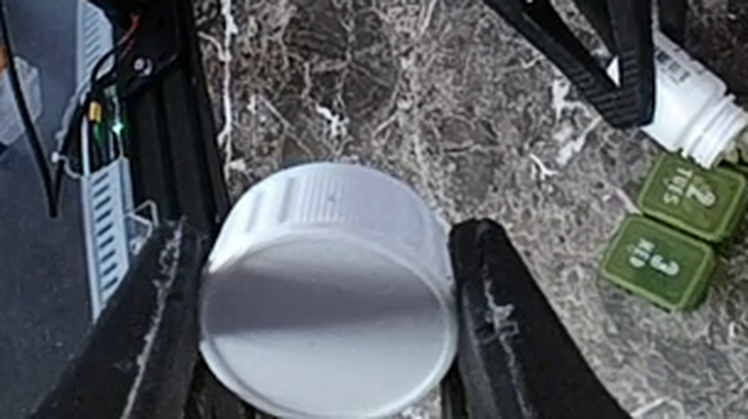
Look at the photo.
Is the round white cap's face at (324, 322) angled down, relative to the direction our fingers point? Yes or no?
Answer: no
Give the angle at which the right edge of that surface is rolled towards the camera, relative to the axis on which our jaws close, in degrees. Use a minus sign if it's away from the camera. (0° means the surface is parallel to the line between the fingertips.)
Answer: 7
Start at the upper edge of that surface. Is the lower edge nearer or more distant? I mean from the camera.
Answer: more distant
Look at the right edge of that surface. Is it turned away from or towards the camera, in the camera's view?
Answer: towards
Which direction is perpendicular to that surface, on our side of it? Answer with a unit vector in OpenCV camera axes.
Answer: (-0.08, 0.61, -0.79)
